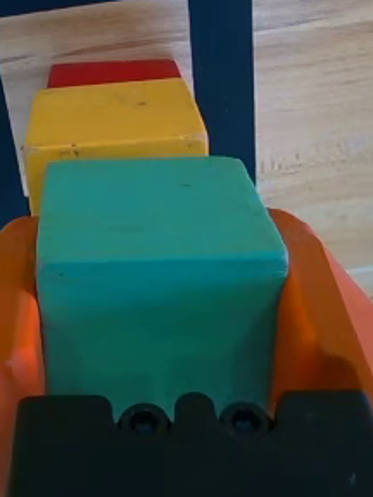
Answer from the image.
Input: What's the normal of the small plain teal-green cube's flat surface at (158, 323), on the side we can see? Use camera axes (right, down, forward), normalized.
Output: (0.12, 0.51, -0.85)
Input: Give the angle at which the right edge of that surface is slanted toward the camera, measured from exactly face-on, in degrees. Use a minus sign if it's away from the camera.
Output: -6
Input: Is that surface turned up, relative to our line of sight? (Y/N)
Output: N
